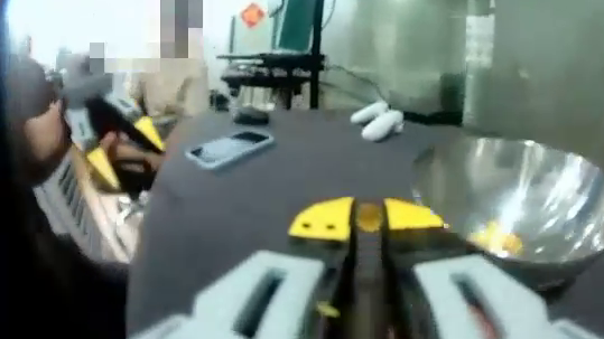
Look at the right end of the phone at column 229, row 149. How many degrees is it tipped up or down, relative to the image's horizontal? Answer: 19° up
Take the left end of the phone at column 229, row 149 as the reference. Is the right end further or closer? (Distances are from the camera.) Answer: further
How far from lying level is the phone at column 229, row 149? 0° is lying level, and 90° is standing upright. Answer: 0°
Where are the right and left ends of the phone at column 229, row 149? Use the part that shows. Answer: column 272, row 134 and column 188, row 163
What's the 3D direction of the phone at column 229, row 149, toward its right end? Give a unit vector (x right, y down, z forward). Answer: [0.62, -0.37, 0.69]
